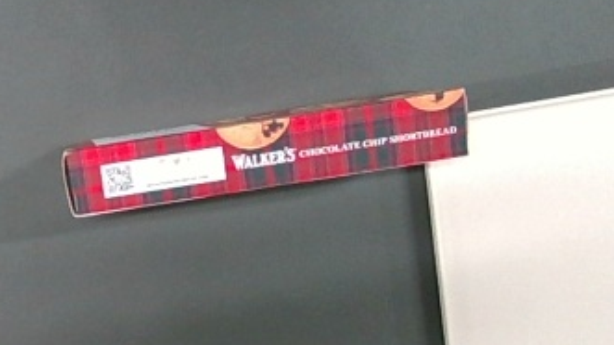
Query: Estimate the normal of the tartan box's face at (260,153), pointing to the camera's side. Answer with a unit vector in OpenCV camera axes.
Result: [0.34, 0.10, -0.93]
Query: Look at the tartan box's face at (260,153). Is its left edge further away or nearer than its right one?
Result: nearer
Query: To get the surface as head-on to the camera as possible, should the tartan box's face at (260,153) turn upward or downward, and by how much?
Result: turn it up by 5°
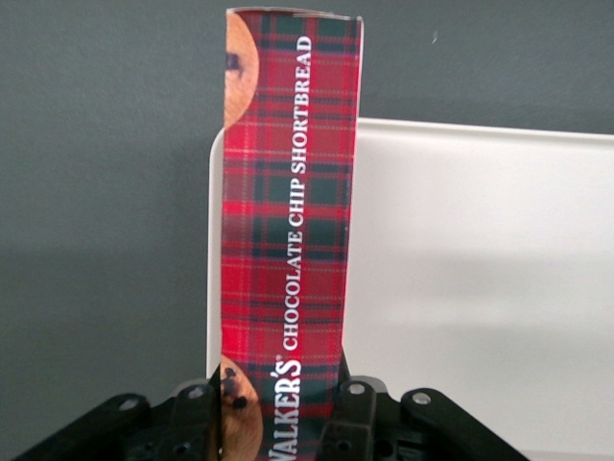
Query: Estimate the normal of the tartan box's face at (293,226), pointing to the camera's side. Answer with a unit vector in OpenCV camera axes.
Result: [-0.01, 0.07, -1.00]
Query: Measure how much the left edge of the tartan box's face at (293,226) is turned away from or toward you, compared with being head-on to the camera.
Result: away by 3°
